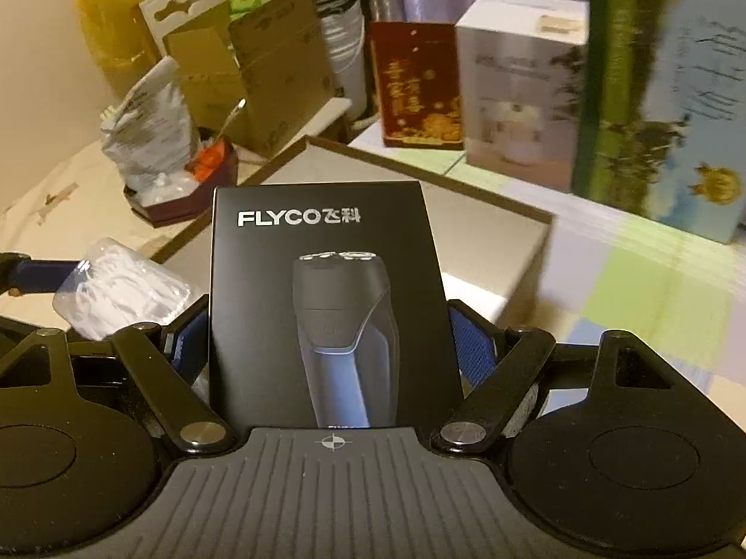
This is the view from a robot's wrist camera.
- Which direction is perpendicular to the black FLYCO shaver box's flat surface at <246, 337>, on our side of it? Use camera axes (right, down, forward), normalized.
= x=0.11, y=-0.39, z=-0.91
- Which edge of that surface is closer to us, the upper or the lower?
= Lower
